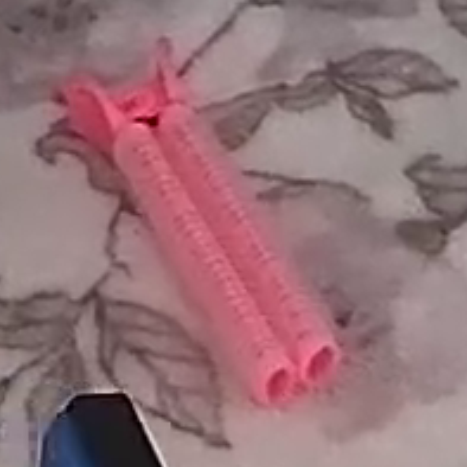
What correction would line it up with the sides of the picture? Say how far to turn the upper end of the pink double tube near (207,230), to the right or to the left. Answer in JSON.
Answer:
{"turn": "right", "degrees": 33}
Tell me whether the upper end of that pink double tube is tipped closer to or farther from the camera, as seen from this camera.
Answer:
Farther.
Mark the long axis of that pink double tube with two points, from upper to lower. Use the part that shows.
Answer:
(97,60) and (314,400)
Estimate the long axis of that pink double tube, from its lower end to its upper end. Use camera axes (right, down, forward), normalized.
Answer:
x=-0.48, y=-0.73, z=0.49
